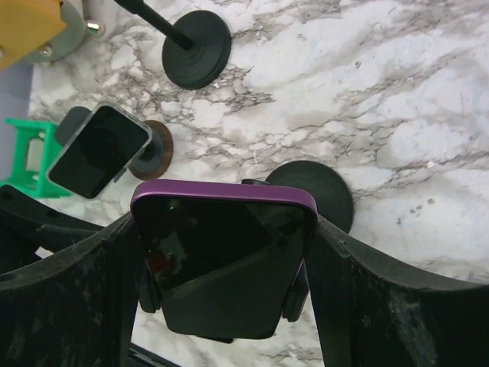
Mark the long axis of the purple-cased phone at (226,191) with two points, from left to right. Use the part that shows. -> (132,185) and (318,198)
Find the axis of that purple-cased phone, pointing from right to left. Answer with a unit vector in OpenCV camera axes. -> (-0.99, -0.07, -0.11)
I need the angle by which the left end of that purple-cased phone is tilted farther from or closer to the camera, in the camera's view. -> closer by 3°
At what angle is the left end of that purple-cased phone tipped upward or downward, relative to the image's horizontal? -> up by 4°
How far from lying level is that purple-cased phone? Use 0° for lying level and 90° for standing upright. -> 32°
